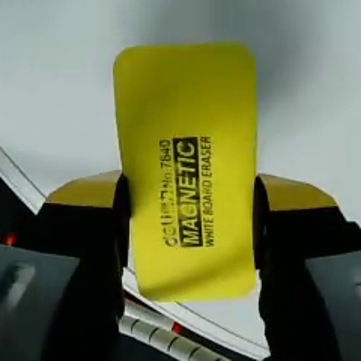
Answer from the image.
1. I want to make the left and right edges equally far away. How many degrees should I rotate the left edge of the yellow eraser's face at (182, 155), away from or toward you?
0 deg.
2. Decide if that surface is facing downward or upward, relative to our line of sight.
Down.
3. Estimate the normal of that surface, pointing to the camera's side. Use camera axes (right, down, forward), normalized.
x=0.00, y=0.29, z=-0.96
